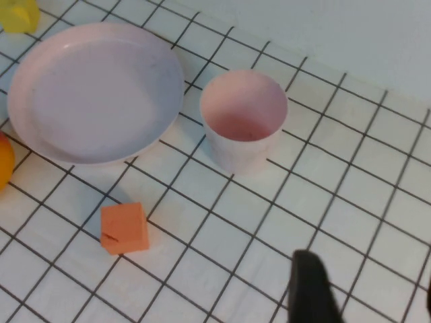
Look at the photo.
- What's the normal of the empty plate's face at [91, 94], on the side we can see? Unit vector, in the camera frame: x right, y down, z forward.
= x=0.04, y=-0.45, z=-0.89
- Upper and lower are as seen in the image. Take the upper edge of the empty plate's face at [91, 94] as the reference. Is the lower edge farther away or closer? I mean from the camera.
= closer
